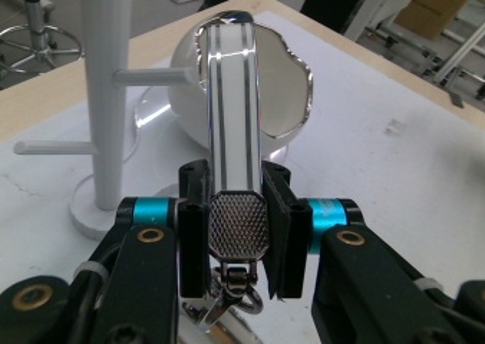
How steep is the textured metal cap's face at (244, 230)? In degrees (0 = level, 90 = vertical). 38 degrees.
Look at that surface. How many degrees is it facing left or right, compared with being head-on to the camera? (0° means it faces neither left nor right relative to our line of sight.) 5 degrees right.
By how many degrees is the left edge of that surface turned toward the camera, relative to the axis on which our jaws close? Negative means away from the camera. -3
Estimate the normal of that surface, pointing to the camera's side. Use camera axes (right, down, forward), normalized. x=0.08, y=-0.07, z=-0.99
